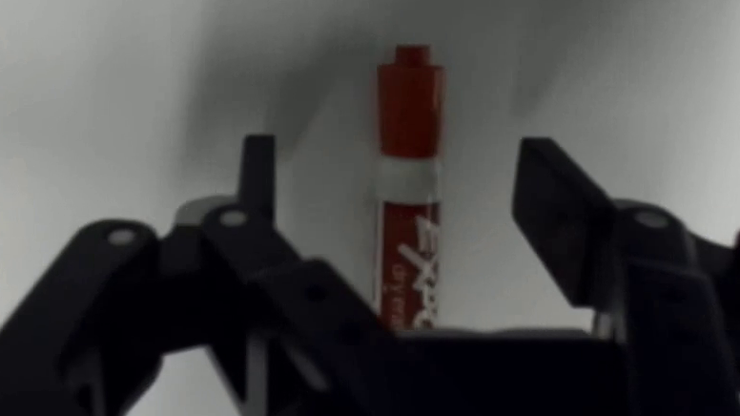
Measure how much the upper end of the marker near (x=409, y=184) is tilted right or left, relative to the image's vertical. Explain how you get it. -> Ends: upper (x=411, y=45); lower (x=407, y=331)
Result: right by 1 deg
